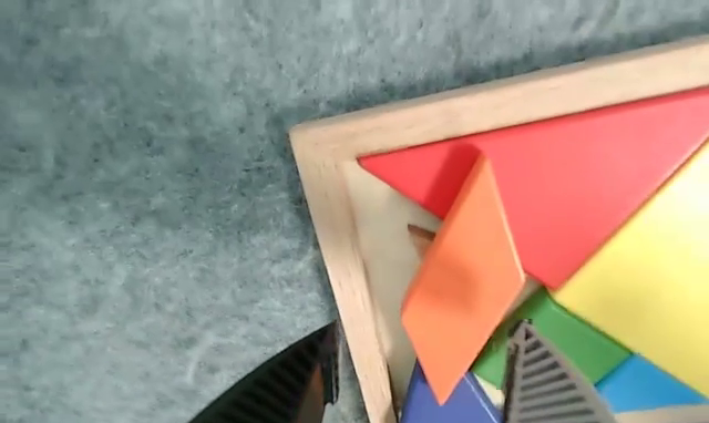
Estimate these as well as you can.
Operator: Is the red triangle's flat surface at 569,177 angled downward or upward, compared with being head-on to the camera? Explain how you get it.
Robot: Normal (right, down, forward): [-0.05, 0.37, -0.93]
Result: Downward.
